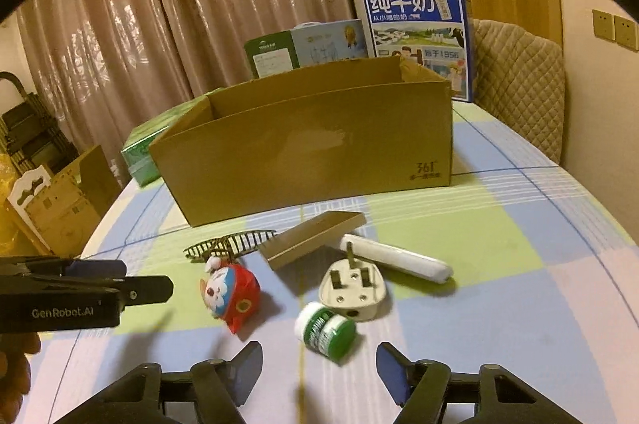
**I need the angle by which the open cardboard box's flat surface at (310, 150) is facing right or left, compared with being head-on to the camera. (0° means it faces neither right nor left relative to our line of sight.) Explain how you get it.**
Normal (right, down, forward): [-0.01, 0.61, -0.79]
Result: Left by 2°.

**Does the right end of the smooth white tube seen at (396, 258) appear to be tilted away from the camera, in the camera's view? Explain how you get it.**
Ends: right (451, 277); left (340, 240)
Axis, left to right (right, down, forward): [0.84, 0.23, -0.50]
Result: No.

